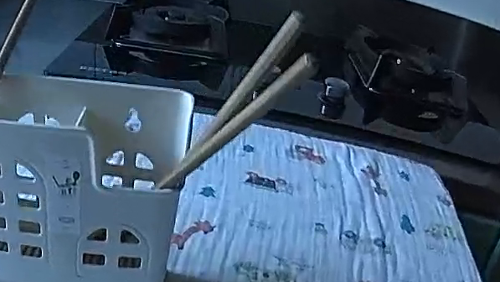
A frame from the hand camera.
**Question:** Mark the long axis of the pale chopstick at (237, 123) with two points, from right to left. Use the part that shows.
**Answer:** (314, 57) and (158, 188)

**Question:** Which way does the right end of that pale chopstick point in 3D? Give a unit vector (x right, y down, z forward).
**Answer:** [0.61, -0.46, -0.65]

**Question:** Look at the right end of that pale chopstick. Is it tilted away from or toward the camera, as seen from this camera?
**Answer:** toward

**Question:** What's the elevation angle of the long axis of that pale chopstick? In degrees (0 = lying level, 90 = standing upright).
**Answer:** 53 degrees

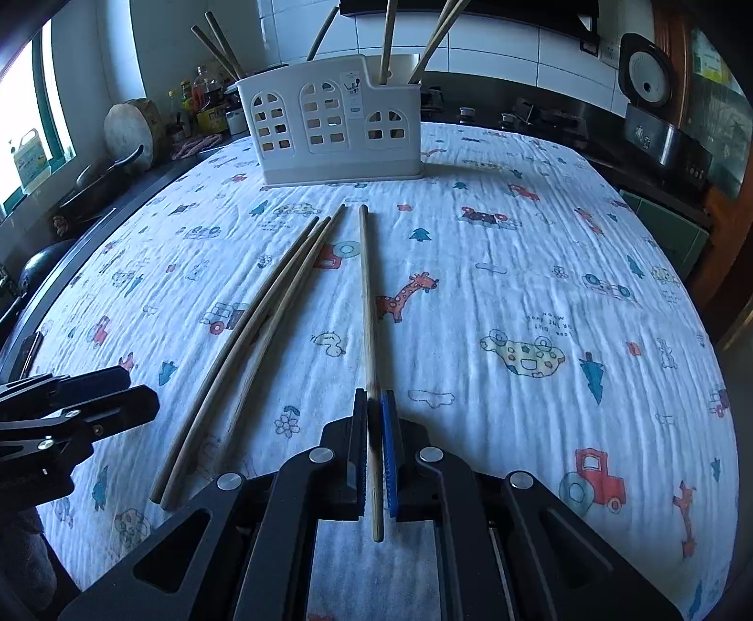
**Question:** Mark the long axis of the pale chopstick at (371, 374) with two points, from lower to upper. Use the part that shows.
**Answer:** (379, 541) and (363, 204)

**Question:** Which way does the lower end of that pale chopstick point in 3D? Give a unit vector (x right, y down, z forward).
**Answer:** [0.05, 0.74, -0.67]

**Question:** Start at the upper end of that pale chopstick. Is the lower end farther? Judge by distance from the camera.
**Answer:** no

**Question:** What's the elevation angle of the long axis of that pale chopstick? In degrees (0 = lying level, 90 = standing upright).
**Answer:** 0 degrees

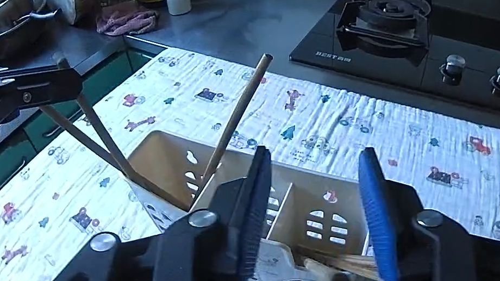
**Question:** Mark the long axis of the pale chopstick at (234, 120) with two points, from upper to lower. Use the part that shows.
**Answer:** (268, 53) and (201, 188)

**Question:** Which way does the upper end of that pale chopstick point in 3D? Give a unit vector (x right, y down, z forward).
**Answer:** [0.41, -0.74, -0.53]

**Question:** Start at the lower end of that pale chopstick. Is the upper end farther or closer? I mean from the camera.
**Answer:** closer

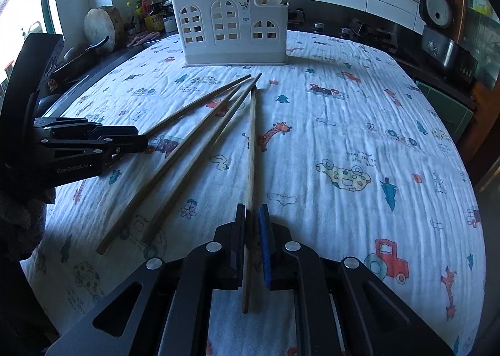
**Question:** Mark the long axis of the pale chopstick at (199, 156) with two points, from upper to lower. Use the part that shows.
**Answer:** (261, 73) and (145, 243)

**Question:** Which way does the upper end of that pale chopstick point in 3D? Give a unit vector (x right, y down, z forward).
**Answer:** [0.37, -0.78, 0.49]

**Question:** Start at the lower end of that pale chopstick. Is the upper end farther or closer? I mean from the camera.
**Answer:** farther

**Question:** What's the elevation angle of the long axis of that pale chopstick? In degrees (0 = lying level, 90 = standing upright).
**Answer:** 2 degrees

